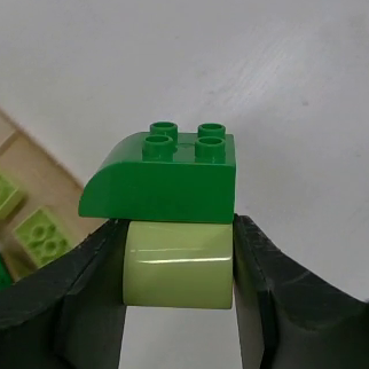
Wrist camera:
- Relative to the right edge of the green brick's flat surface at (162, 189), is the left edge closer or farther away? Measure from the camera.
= farther away
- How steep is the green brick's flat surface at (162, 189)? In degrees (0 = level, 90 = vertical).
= 25°
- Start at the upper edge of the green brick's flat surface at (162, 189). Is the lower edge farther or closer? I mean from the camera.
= farther
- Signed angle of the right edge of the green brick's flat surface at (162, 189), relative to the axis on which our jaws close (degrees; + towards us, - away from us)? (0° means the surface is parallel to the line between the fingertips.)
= 7
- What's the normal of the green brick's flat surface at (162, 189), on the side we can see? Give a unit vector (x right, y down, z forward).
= (-0.14, 0.24, -0.96)
